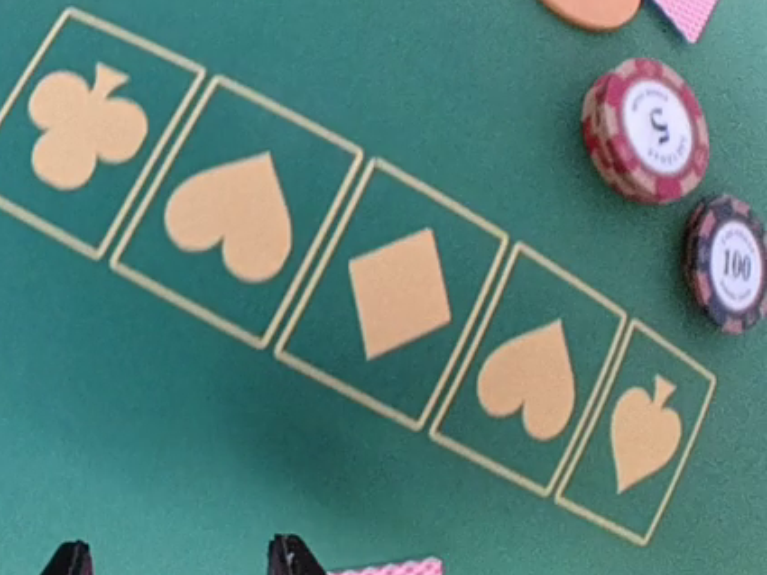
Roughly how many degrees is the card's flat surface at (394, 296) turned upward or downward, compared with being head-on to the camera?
3° up.
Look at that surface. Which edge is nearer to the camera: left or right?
Left.
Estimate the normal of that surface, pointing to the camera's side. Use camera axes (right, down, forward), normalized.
[0.28, -0.06, -0.96]
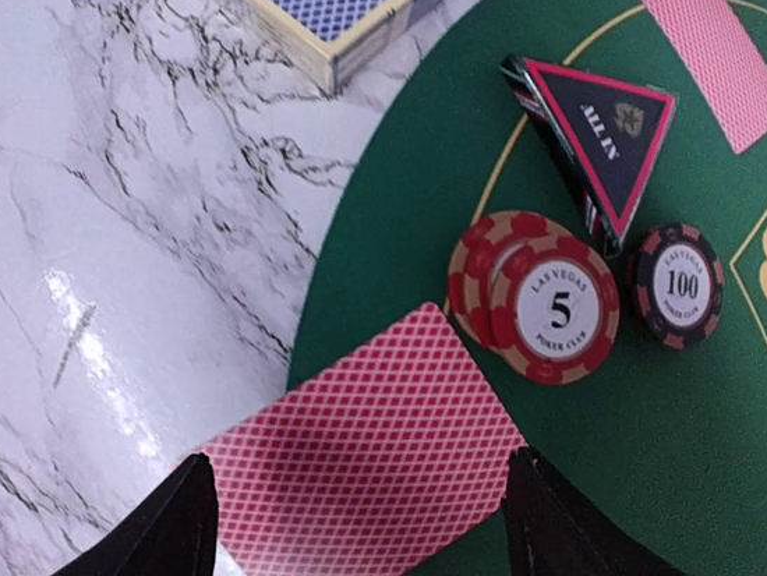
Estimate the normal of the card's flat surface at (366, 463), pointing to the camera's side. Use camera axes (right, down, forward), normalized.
[0.13, -0.08, -0.99]
